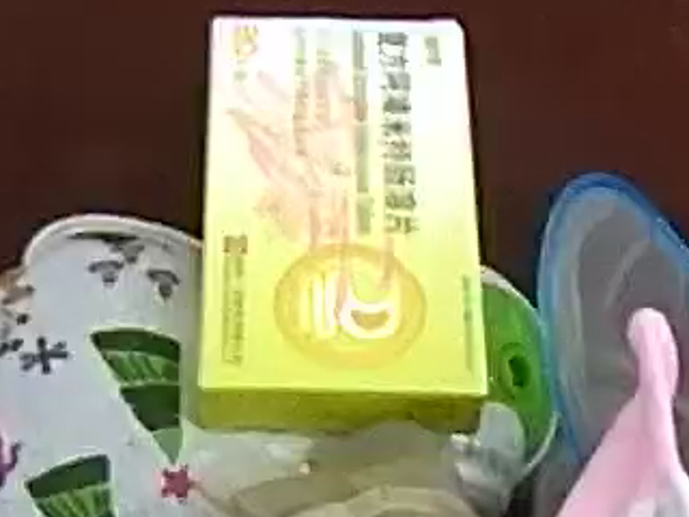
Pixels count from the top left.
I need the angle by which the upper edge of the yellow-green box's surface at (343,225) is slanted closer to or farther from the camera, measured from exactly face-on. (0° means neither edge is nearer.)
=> Farther by 38°.
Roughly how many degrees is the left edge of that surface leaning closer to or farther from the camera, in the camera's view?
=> Closer by 4°.
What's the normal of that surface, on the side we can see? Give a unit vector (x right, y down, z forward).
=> (0.05, -0.59, -0.80)
